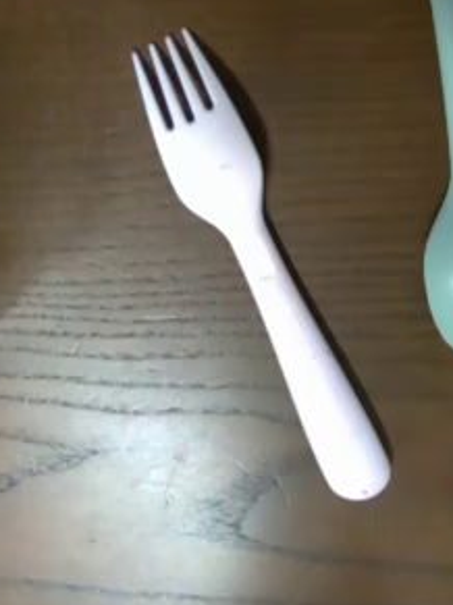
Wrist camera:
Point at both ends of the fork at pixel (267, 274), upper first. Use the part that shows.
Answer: (160, 39) and (368, 498)
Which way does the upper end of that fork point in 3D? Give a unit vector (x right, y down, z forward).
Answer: (-0.42, -0.86, -0.30)
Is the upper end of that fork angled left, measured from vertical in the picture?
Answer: Yes.
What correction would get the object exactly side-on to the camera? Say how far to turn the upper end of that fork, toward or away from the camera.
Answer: Turn it 19° away from the camera.
